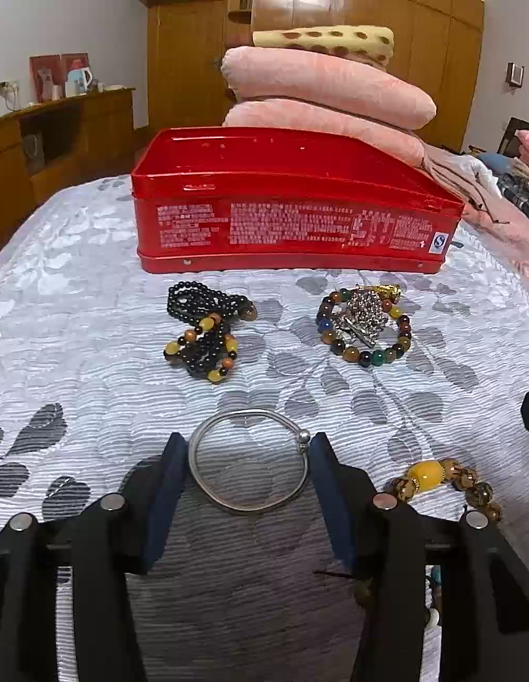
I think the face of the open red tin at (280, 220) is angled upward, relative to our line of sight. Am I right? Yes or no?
no
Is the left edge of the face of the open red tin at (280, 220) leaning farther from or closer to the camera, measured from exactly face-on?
closer
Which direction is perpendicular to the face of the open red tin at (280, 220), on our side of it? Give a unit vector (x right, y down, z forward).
x=0.18, y=0.70, z=-0.69
